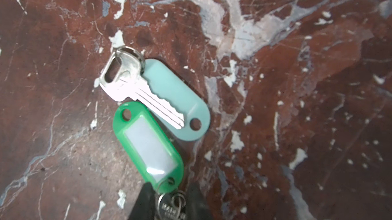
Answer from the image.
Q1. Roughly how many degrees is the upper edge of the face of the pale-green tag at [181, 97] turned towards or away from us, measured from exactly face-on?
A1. 2° towards us

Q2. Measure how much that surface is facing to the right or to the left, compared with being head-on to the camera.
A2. 7° to the left

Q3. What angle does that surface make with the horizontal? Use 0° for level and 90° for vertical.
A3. 1°

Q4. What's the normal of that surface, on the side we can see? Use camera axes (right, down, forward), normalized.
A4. [-0.06, 0.09, -0.99]

